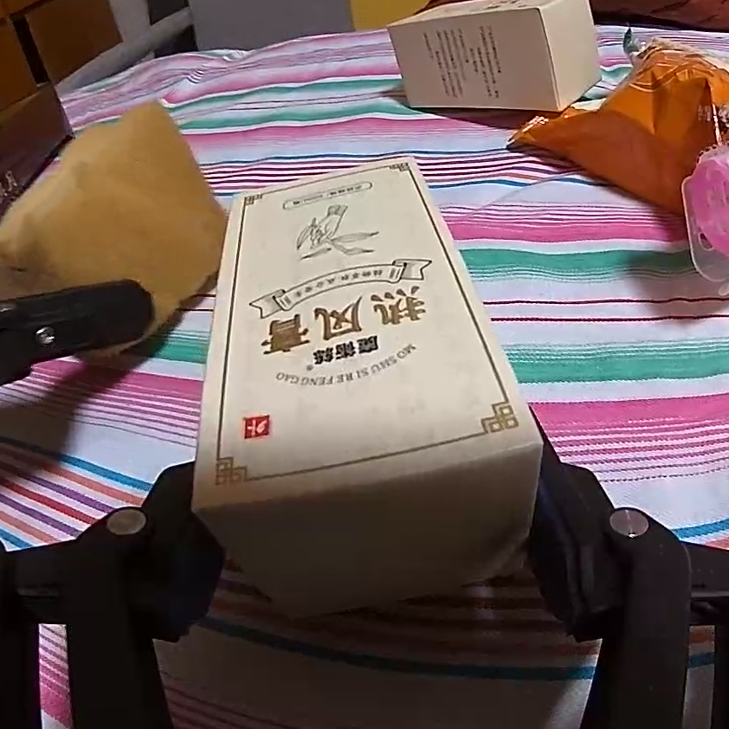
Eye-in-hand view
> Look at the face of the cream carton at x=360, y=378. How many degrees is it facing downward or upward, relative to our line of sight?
38° upward
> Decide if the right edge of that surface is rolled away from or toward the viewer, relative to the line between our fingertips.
toward the viewer
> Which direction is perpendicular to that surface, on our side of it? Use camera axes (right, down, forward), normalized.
[-0.16, -0.63, -0.76]
